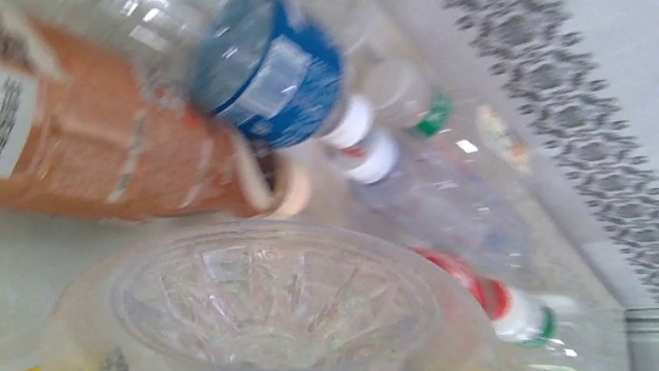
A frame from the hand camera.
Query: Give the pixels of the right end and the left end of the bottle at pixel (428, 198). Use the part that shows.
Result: (524, 265) and (342, 138)
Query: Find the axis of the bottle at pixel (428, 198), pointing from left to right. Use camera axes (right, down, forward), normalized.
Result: [0.59, 0.34, 0.73]
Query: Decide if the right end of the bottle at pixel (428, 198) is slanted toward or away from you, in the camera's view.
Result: Away from me
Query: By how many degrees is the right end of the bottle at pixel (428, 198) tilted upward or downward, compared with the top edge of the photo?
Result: 35° downward
